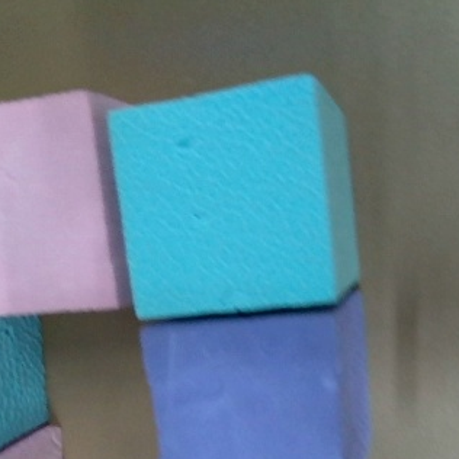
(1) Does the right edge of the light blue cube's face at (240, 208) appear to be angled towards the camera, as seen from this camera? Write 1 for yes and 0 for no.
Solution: 1
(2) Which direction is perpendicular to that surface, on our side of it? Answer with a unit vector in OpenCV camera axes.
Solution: [-0.34, -0.01, -0.94]
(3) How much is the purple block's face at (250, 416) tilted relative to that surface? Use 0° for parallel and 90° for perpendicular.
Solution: 1 degree
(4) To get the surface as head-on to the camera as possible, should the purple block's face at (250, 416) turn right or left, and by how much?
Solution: turn it 18 degrees right
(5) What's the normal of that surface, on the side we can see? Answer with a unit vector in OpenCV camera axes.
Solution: [-0.33, 0.01, -0.94]
